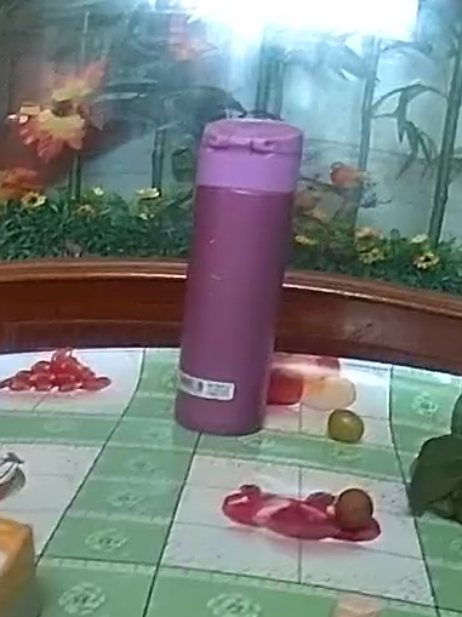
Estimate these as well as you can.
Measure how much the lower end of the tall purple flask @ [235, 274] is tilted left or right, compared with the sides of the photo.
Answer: Left by 9°.
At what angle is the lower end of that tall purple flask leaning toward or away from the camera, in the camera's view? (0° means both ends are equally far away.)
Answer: Away by 9°.
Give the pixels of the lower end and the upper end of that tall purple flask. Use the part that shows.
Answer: [212, 435] and [260, 117]
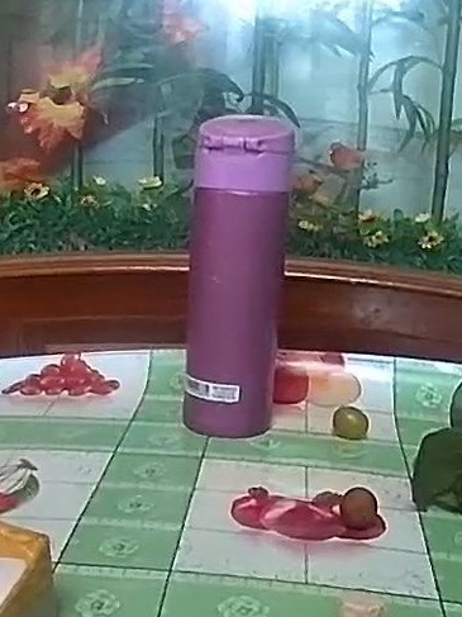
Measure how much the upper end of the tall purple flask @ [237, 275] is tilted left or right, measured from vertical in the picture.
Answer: Right by 5°.
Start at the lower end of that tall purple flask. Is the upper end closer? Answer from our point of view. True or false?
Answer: True.
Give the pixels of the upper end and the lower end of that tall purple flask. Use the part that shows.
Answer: [251, 116] and [223, 436]
